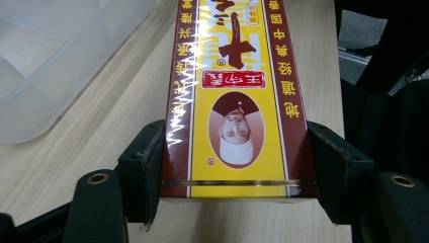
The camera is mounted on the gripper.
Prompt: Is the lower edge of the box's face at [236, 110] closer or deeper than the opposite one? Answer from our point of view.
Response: closer

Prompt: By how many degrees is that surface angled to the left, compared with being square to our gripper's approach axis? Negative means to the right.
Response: 1

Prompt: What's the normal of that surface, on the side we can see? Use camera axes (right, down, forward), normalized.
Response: x=-0.01, y=-0.39, z=-0.92

